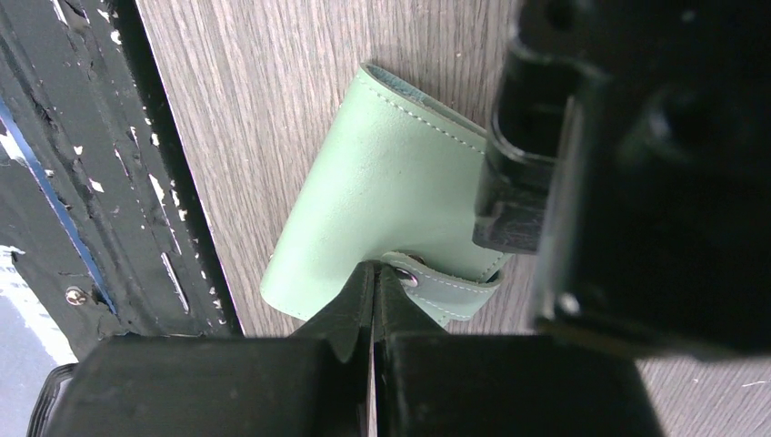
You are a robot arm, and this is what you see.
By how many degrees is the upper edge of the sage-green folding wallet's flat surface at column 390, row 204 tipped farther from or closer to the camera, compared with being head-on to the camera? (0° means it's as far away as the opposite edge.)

closer by 34 degrees

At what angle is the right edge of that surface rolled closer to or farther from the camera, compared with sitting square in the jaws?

closer by 5 degrees

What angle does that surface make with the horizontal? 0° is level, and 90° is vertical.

5 degrees

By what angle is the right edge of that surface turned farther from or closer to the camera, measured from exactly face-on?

closer by 5 degrees

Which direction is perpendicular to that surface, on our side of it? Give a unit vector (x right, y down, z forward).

(-0.08, 0.58, -0.81)

